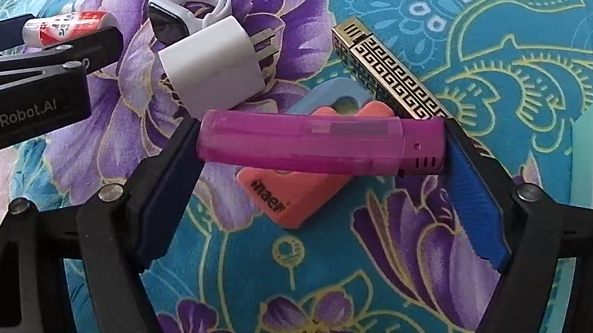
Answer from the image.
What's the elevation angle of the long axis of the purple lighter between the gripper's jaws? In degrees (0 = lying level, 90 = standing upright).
3°.
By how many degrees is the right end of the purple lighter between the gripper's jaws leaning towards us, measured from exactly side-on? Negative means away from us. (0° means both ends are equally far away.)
8
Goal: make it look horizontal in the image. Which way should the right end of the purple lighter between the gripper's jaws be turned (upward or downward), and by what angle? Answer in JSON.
{"turn": "up", "degrees": 3}
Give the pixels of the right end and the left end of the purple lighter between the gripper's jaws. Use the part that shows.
x=444, y=146 and x=198, y=135
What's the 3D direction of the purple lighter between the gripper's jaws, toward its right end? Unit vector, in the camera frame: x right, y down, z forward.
x=0.98, y=0.07, z=-0.19
